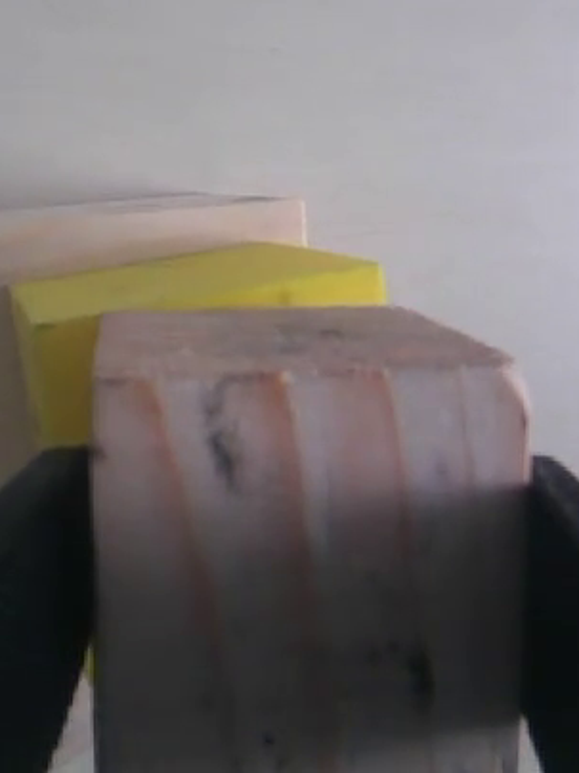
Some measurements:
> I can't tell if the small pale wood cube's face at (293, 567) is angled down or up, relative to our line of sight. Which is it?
down
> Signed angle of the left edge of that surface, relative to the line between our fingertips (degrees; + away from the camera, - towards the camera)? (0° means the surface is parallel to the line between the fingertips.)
-11
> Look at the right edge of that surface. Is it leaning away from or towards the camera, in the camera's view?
away from the camera
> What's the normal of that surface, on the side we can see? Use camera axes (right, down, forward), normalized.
x=0.18, y=0.20, z=-0.96
